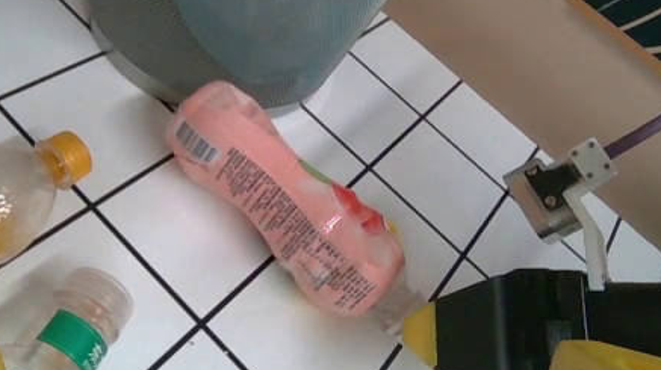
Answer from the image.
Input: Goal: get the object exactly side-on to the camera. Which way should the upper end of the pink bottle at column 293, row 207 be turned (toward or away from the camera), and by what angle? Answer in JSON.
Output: {"turn": "toward", "degrees": 6}
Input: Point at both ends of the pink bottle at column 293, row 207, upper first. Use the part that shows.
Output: column 188, row 97 and column 403, row 323
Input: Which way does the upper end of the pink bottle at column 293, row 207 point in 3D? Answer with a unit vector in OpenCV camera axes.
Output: (-0.70, -0.71, 0.08)
